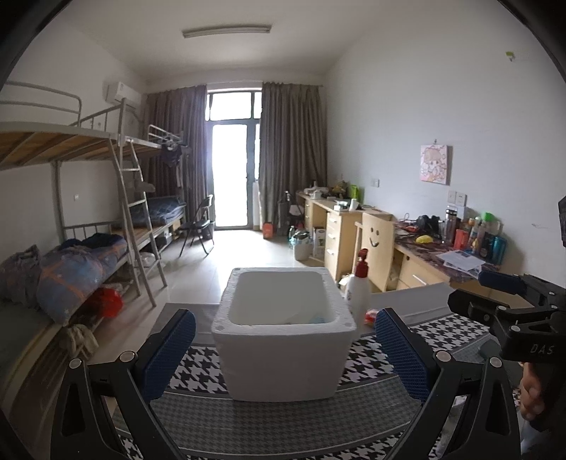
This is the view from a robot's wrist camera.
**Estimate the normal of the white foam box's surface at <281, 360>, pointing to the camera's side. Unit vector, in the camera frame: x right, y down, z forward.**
(0.05, 0.27, -0.96)

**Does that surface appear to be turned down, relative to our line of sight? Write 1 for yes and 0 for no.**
1

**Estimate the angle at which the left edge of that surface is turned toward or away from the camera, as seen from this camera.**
Toward the camera by 4 degrees

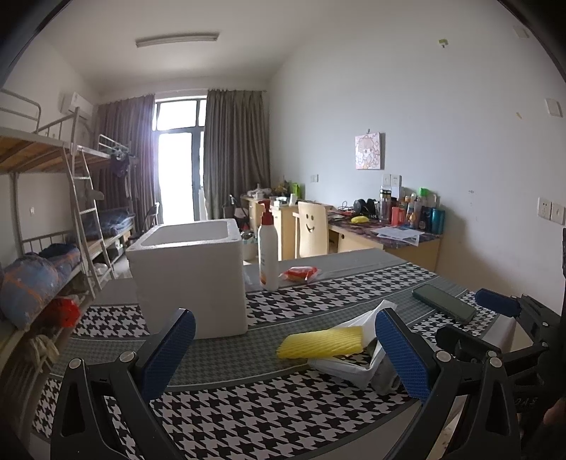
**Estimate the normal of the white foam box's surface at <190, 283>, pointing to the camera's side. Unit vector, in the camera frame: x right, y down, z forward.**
(0.28, 0.23, -0.93)

